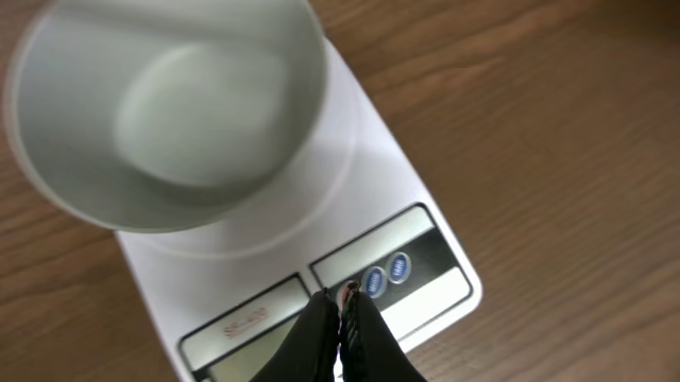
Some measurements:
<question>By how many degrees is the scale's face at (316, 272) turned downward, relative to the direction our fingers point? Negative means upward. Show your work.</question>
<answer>Normal (right, down, forward): (0.04, -0.15, -0.99)
Fingers: (0.01, -0.44, 0.90)
Result: -35</answer>
